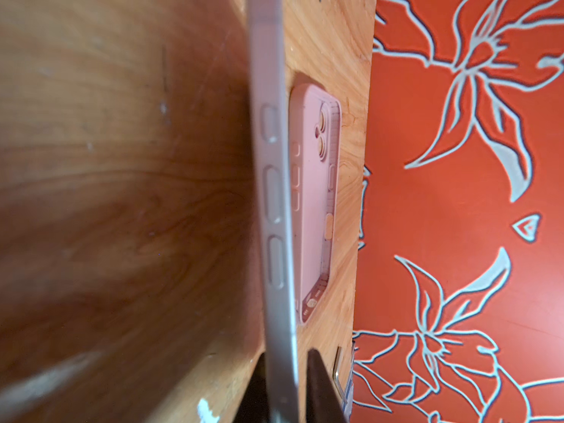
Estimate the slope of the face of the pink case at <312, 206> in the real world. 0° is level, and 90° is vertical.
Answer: 2°
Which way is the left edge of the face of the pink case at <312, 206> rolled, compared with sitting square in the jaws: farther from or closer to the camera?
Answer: closer to the camera
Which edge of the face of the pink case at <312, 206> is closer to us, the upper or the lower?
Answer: the upper edge
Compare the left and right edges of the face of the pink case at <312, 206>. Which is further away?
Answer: the right edge
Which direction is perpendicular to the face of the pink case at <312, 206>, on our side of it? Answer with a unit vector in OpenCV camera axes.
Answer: [0.89, 0.11, -0.45]
